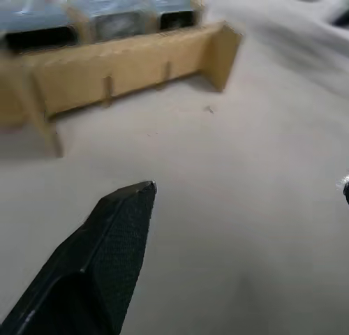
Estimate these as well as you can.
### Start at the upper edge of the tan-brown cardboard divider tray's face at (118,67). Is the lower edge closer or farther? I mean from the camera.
Farther.

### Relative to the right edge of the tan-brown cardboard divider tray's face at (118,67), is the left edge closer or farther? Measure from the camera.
Closer.

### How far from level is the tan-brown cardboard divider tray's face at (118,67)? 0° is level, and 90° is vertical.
86 deg.

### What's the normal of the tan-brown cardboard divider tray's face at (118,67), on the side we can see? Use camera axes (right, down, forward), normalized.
[0.67, 0.59, -0.46]

